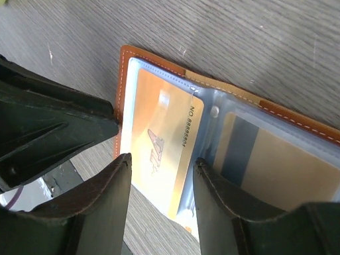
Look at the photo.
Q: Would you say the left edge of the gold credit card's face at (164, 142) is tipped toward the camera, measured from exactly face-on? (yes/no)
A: no
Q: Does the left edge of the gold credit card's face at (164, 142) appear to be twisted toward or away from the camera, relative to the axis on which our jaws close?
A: away
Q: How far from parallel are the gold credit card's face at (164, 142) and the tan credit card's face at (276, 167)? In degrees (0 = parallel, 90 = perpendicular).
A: 1 deg
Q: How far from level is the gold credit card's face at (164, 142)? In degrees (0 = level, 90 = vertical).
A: 1 deg
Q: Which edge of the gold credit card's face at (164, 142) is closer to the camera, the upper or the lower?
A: upper
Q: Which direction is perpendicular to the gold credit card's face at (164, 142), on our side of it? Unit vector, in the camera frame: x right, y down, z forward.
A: [-0.69, 0.25, -0.68]
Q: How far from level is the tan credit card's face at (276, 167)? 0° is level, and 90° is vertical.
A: 0 deg
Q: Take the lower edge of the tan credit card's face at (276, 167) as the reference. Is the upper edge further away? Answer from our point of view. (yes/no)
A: no
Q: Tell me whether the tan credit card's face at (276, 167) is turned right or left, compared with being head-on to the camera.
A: left
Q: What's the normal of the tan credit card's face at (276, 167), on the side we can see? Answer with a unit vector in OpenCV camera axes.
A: [-0.70, 0.25, -0.67]
